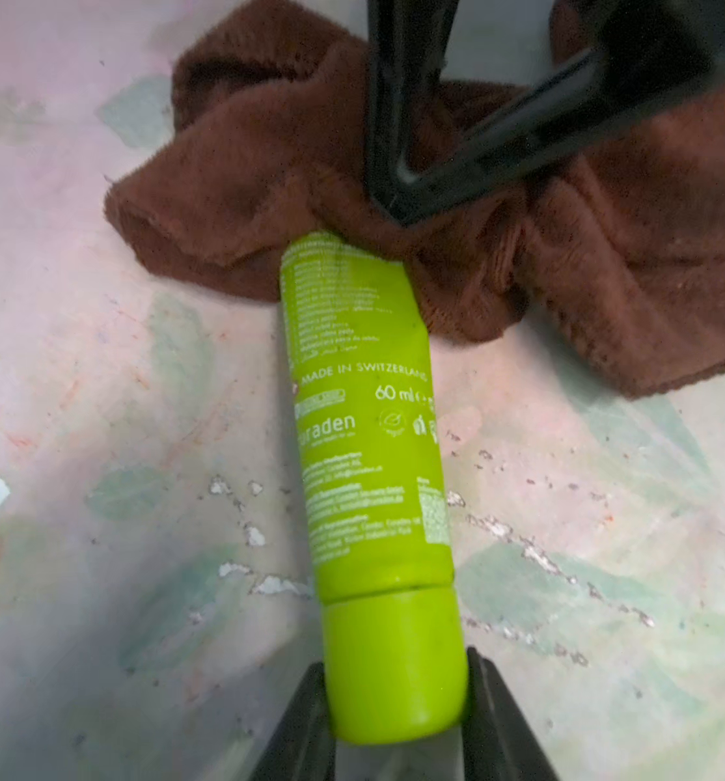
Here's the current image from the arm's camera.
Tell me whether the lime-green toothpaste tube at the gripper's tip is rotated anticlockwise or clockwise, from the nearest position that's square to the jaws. anticlockwise
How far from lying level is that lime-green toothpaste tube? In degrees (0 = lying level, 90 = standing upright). 1 degree
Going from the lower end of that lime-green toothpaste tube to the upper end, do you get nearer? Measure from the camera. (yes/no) no
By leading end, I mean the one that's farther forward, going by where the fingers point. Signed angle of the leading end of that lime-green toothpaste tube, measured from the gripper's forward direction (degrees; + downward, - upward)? -47
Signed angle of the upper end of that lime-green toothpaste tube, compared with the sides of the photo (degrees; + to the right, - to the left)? -7
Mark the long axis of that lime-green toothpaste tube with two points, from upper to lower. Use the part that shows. (340, 230) and (404, 741)
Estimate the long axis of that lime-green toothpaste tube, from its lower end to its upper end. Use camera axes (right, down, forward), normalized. [-0.13, -0.94, 0.33]
